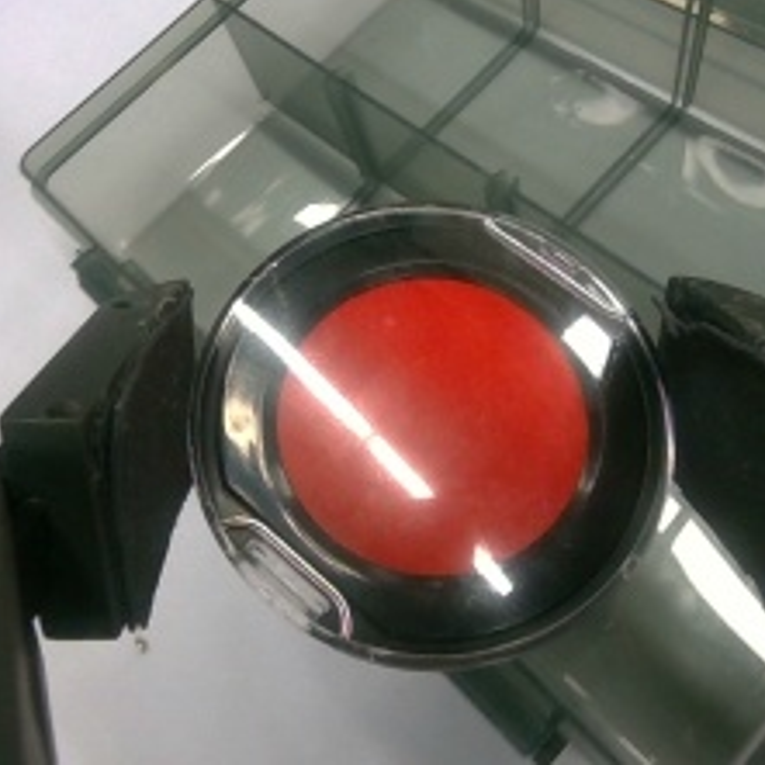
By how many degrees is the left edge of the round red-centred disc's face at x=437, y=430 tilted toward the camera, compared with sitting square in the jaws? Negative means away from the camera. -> -3
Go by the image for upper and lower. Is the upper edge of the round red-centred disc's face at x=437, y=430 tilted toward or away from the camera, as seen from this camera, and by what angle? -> away from the camera by 15 degrees
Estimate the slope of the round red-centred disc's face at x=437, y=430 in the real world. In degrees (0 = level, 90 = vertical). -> 11 degrees
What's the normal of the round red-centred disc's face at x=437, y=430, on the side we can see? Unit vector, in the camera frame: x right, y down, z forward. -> [-0.04, -0.32, -0.95]
